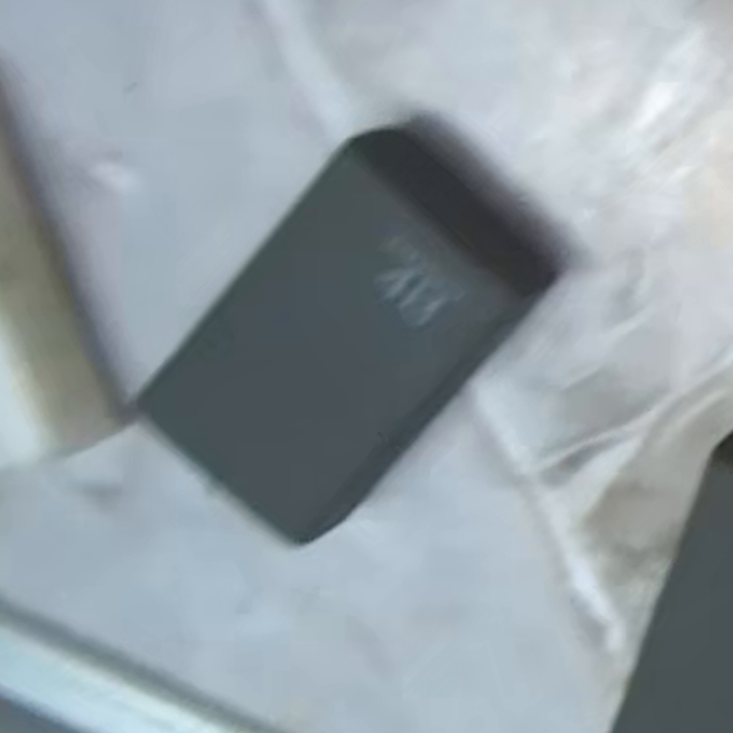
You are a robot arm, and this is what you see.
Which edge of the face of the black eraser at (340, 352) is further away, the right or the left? Left.
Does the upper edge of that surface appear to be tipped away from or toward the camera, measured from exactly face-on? Toward.
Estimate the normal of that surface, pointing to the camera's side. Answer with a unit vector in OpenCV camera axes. [-0.59, 0.32, -0.75]
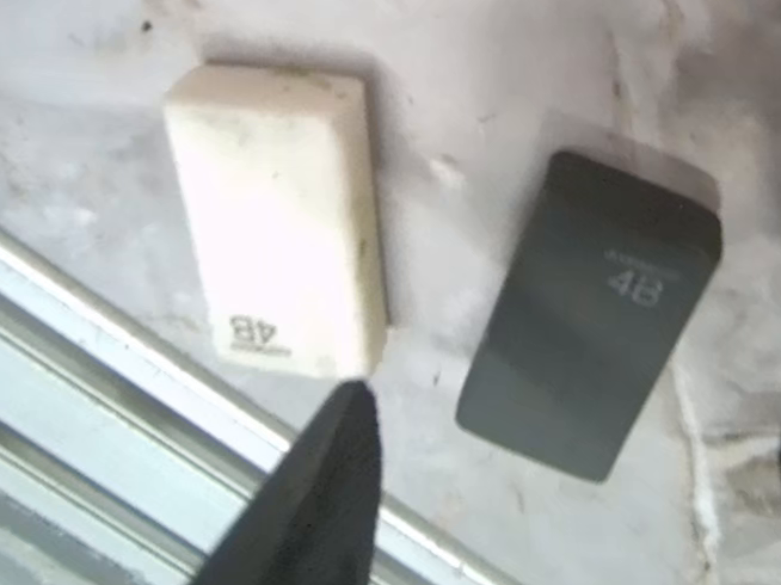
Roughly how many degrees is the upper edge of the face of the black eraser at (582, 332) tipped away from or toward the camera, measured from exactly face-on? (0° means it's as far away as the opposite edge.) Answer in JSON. {"direction": "toward", "degrees": 45}
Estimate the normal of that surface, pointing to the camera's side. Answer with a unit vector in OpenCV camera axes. [-0.31, 0.66, -0.69]
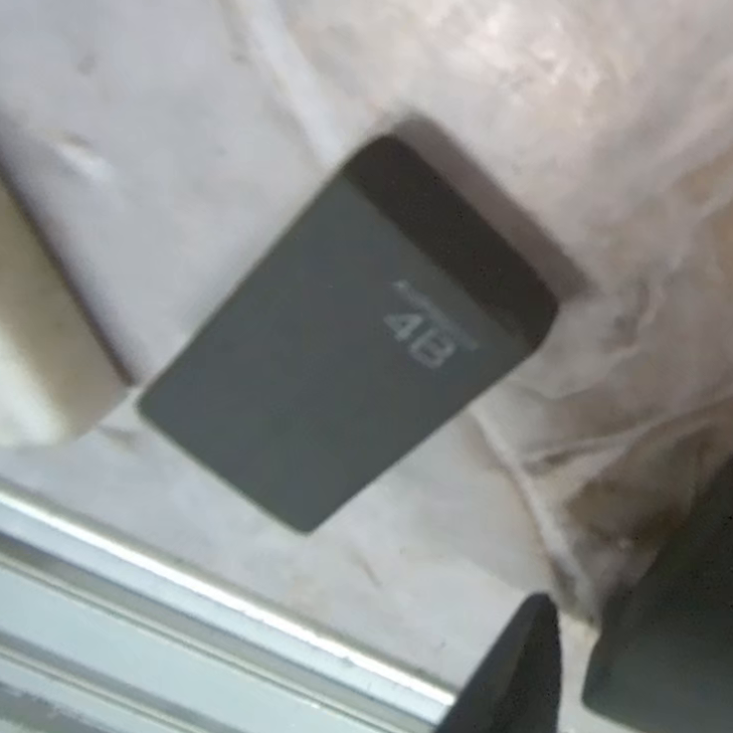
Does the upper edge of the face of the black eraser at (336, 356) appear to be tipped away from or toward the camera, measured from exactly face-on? Toward.
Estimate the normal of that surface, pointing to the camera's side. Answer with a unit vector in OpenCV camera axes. [-0.46, 0.58, -0.67]
